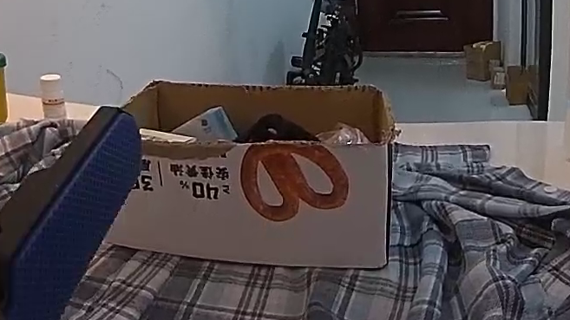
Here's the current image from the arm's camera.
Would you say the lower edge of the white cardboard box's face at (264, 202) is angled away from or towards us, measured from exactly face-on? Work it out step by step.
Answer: Normal (right, down, forward): (-0.19, 0.37, -0.91)
Result: Away from us
